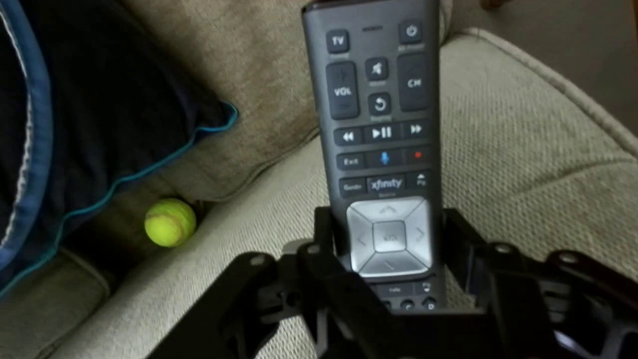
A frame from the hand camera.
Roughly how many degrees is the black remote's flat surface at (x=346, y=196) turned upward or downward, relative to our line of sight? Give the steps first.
Normal (right, down, forward): (-0.06, 0.28, -0.96)
Result: 19° downward.

